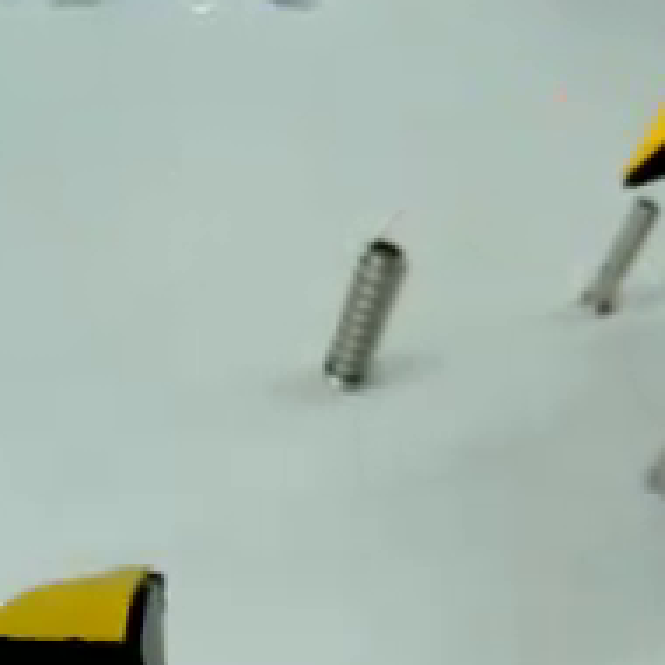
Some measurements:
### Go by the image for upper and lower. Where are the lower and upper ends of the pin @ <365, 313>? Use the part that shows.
<340, 386> and <391, 241>

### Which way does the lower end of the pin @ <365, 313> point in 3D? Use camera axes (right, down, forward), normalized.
x=-0.22, y=0.70, z=0.68

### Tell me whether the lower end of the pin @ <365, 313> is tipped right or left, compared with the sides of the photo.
Left

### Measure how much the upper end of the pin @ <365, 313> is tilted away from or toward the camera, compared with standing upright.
Away from the camera by 1°

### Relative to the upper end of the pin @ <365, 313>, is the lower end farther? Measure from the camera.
Yes

